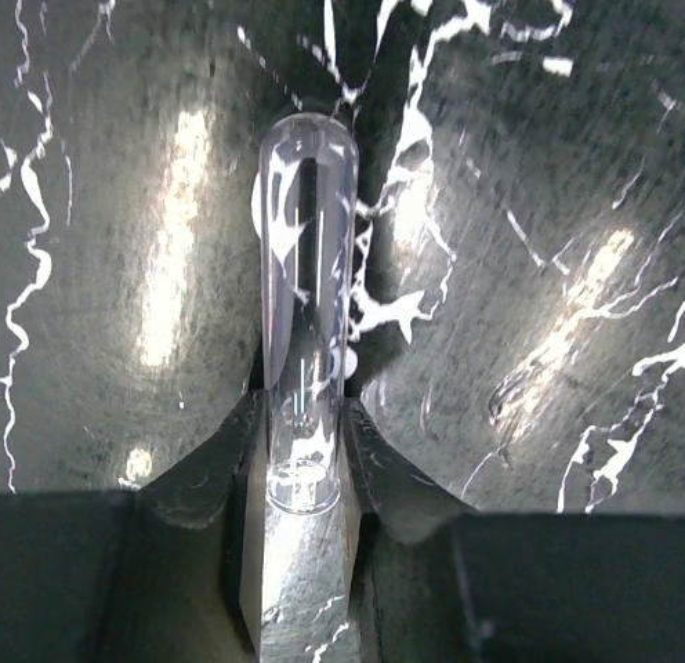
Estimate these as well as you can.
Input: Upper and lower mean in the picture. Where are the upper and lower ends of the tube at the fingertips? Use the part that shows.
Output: [311, 113] and [299, 514]
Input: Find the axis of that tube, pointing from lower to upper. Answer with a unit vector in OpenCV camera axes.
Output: (0.06, -0.86, -0.51)
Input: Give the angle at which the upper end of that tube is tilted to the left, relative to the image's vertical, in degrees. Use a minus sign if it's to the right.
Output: -2
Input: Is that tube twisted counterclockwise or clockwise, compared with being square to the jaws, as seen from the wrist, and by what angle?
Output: CW by 1°
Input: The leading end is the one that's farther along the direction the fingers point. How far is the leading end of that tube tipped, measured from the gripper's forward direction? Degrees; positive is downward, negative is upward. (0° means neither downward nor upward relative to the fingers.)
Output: -72
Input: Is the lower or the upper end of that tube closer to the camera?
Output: Upper
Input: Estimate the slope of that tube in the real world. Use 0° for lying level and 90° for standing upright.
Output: 1°
